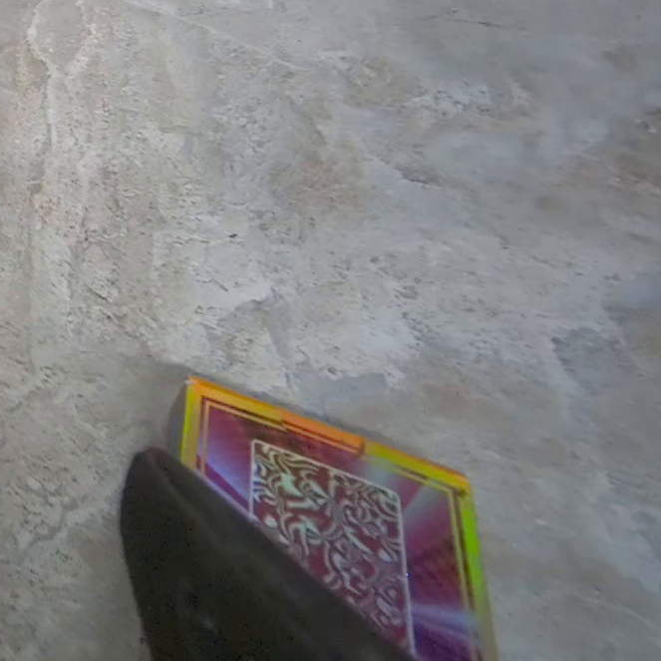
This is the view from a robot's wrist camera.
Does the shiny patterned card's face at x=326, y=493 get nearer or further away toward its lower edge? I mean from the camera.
nearer
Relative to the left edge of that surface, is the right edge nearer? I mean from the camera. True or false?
false
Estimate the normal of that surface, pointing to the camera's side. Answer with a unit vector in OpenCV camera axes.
(0.31, -0.48, -0.82)
